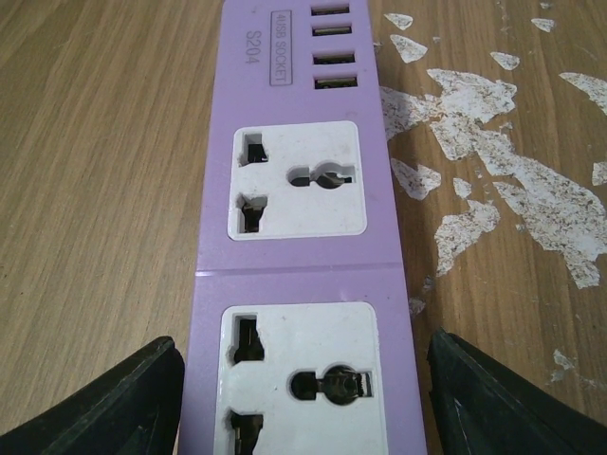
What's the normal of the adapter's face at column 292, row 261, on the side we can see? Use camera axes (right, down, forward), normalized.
(-0.07, -0.40, -0.92)
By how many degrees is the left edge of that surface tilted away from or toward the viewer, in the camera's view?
6° away
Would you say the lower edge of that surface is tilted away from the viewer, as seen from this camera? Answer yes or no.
no
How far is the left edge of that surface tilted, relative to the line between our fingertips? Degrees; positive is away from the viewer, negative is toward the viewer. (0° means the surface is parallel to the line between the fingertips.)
3
